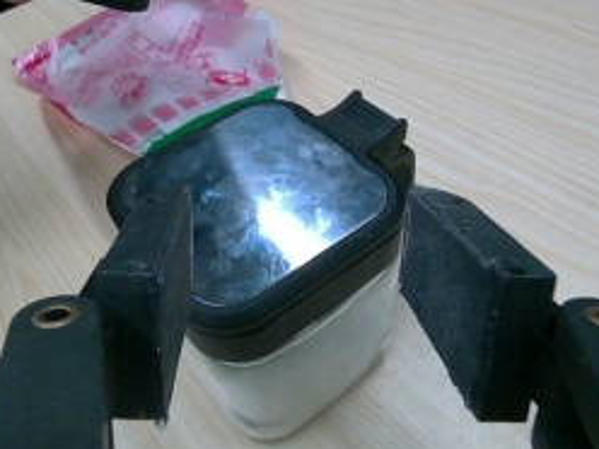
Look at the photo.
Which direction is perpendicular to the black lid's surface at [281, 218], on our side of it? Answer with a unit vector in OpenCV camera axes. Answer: (-0.07, -0.61, -0.79)
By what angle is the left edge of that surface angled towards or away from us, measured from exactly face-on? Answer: 7° away from us
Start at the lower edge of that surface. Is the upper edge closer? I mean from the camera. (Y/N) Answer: N
